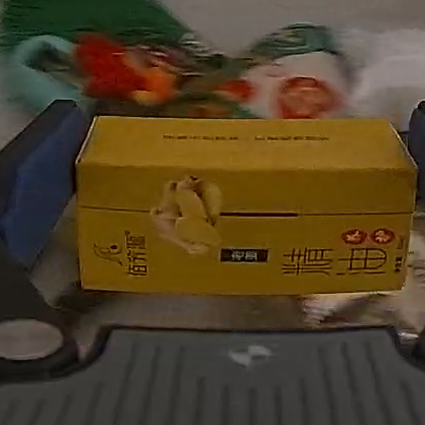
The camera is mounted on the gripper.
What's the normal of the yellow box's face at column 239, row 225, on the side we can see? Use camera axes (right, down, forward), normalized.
(0.04, 0.45, -0.89)
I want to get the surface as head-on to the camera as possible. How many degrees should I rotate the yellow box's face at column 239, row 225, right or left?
turn it 4° left
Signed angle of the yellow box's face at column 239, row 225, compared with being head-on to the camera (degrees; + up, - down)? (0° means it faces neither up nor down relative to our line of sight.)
-28
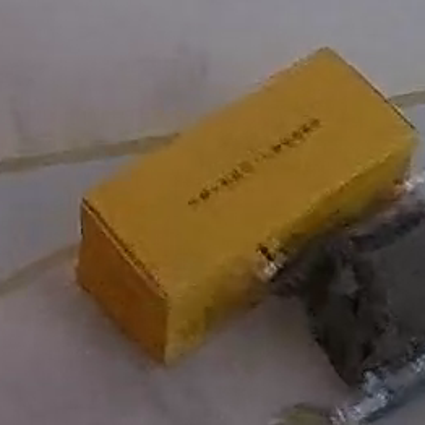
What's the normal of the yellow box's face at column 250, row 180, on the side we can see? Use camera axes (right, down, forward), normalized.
(0.07, -0.49, -0.87)
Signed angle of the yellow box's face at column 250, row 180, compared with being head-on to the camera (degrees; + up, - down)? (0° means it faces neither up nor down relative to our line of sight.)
31
